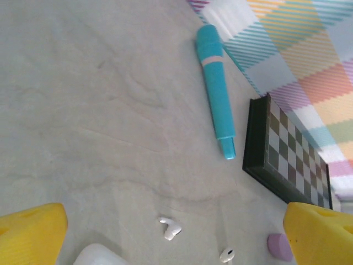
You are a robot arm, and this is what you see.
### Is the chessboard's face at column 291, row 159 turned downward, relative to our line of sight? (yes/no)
no

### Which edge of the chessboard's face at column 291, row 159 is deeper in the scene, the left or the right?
right

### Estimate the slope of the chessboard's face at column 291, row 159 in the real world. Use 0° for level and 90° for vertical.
0°

